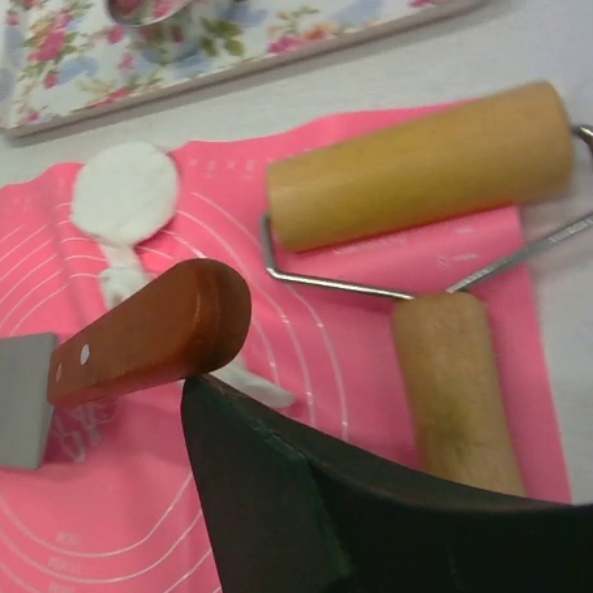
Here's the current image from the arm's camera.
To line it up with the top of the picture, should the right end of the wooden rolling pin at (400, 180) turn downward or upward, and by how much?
Turn it downward by 17°
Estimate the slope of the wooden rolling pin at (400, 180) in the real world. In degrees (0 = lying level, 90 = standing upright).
1°
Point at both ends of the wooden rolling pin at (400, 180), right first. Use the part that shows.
(571, 129) and (270, 219)
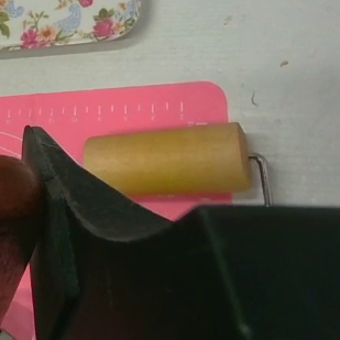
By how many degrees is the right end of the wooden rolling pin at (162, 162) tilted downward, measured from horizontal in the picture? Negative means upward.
0
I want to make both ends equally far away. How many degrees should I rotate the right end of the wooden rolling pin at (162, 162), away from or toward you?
Turn it away from me by 13°
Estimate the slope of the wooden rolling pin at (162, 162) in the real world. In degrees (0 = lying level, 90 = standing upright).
0°
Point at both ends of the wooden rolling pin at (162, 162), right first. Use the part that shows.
(250, 162) and (82, 163)
